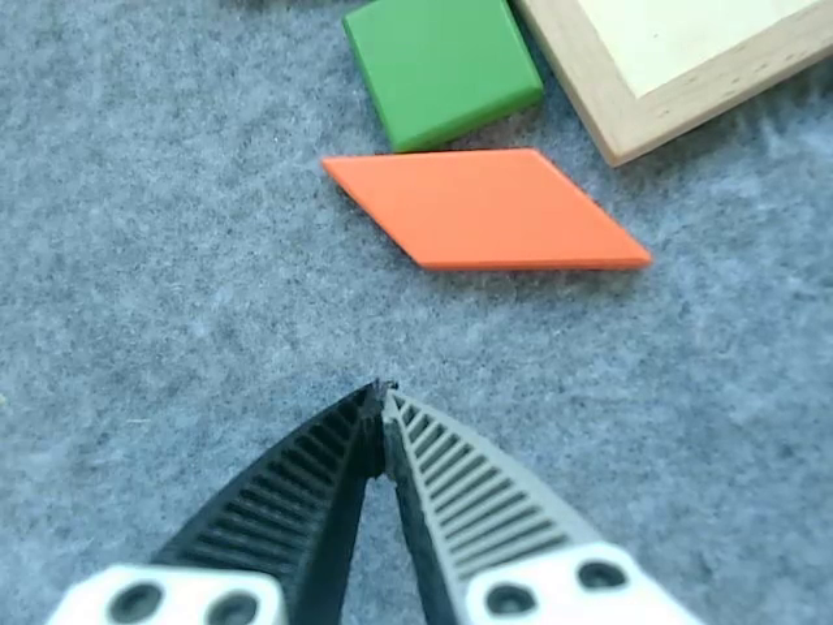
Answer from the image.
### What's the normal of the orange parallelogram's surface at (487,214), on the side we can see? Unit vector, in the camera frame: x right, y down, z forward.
(-0.23, -0.04, -0.97)

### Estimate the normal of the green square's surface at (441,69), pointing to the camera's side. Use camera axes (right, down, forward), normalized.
(-0.23, -0.01, -0.97)

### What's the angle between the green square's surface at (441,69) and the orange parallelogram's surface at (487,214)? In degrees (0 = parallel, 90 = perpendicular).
2°

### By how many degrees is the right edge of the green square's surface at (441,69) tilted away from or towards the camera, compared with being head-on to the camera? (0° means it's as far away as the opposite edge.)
Towards the camera by 12°

